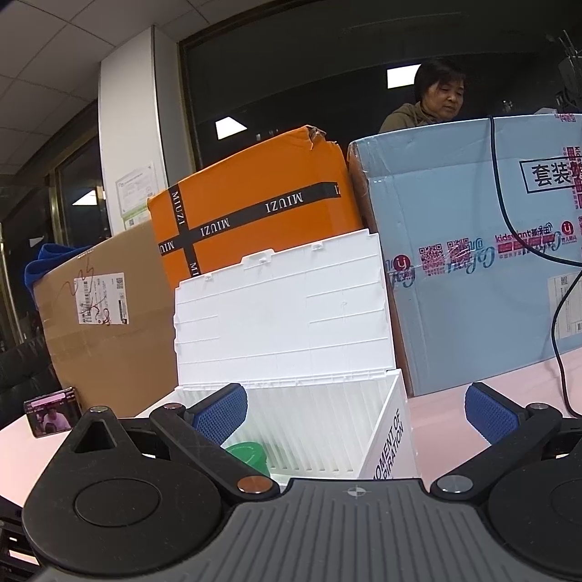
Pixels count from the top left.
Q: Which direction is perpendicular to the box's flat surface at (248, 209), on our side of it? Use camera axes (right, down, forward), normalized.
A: x=-0.39, y=0.25, z=-0.89
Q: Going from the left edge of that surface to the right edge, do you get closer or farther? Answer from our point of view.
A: Closer.
